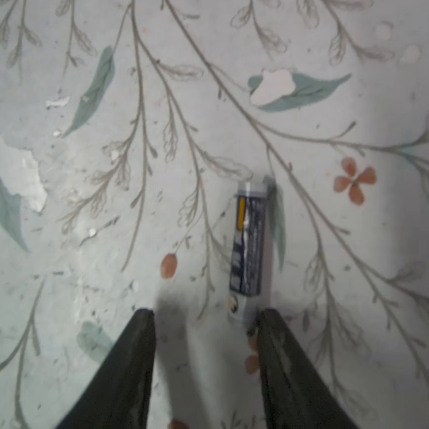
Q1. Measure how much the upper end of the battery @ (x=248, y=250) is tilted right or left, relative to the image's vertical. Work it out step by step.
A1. Ends: upper (x=255, y=182); lower (x=240, y=325)
Result: 6 degrees right

